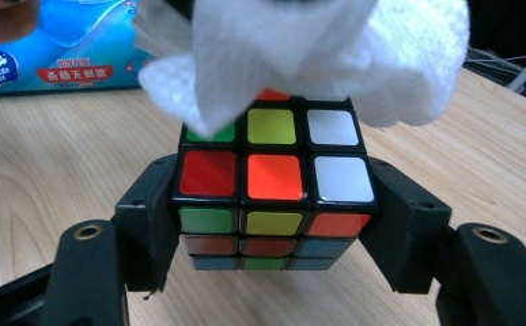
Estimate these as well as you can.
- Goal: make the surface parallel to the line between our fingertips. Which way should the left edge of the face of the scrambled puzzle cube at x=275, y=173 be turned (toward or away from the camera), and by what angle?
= 0°
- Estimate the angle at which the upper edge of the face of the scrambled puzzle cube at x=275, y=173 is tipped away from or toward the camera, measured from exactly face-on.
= away from the camera by 28°
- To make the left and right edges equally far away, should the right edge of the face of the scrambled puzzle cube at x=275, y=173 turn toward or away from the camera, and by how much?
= turn it toward the camera by 8°
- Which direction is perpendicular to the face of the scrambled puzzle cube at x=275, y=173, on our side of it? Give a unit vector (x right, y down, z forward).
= (0.08, -0.50, -0.86)
